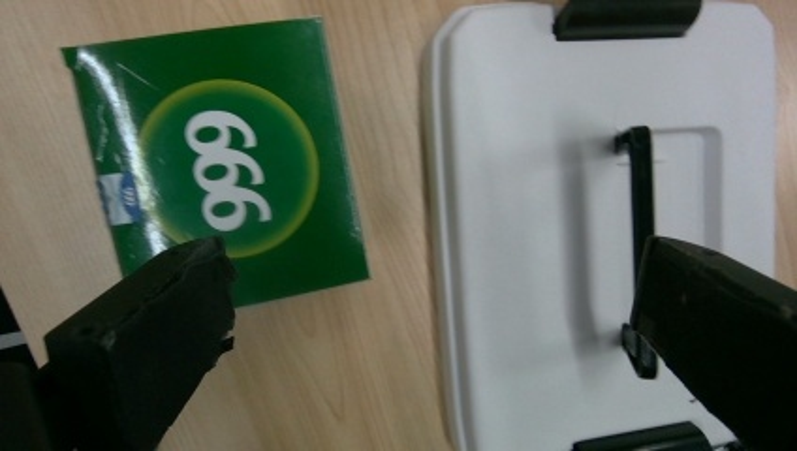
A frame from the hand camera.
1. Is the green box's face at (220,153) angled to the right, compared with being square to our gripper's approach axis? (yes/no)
Yes.
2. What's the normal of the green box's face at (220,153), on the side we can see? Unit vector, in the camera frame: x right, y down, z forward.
x=0.14, y=0.08, z=-0.99
